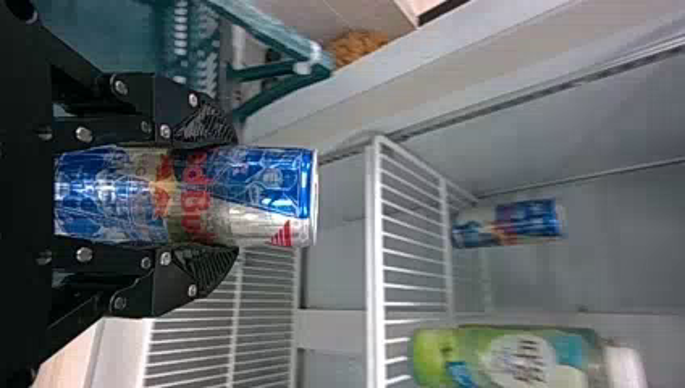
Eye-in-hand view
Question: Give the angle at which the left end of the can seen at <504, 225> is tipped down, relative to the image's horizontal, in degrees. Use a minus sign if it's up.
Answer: 7

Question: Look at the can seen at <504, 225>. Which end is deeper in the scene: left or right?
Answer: Left

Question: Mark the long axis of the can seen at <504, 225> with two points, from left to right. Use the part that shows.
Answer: <451, 231> and <564, 217>

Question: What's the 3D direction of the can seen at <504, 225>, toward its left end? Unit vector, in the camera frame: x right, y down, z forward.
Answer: (-0.78, 0.18, 0.60)

